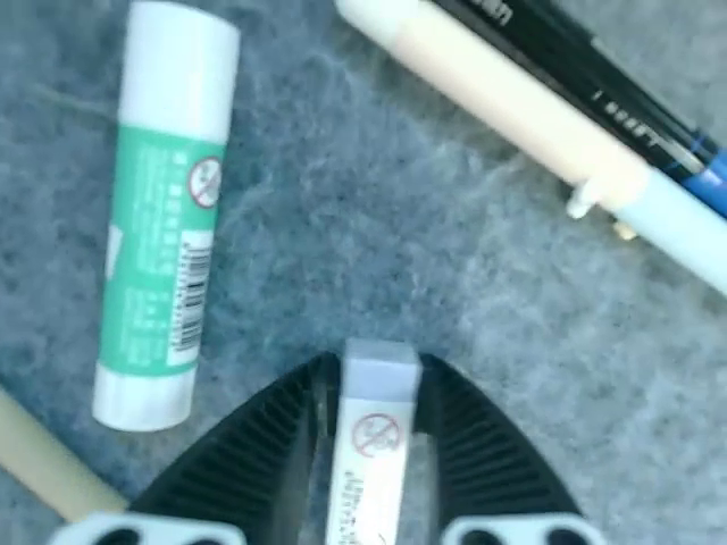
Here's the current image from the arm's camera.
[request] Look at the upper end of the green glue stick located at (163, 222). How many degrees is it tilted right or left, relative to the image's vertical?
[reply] 5 degrees right
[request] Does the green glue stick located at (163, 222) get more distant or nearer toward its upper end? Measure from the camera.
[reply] nearer
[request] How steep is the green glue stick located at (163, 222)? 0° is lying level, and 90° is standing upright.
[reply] 1 degree
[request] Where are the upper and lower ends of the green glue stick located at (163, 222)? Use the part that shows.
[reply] (182, 5) and (145, 431)
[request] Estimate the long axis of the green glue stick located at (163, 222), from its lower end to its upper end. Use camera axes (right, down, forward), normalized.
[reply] [0.16, -0.97, -0.19]
